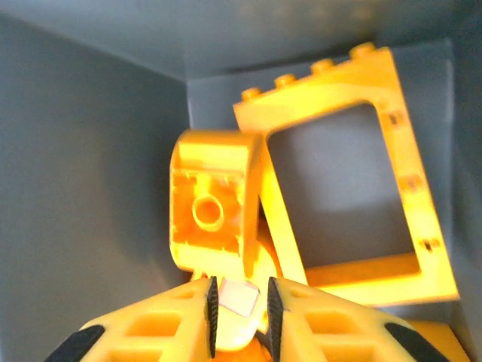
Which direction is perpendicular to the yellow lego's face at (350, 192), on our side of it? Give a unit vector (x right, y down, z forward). [-0.33, 0.14, -0.93]
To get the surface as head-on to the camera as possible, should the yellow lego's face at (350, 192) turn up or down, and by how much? Turn it 10 degrees up
